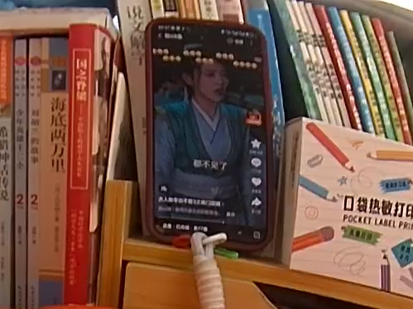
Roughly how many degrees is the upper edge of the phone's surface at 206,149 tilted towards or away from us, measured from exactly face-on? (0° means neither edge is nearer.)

away by 18°

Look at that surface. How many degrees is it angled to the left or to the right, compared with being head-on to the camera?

right by 4°

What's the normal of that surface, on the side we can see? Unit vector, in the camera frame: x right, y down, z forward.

[0.07, -0.30, -0.95]

